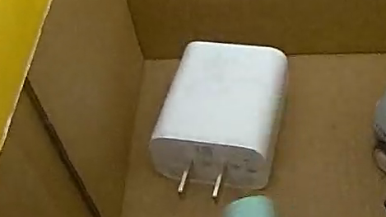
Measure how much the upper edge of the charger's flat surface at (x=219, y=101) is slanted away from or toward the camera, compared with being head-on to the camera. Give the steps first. Normal (right, down, forward): x=-0.13, y=-0.62, z=-0.78
Result: away by 39°
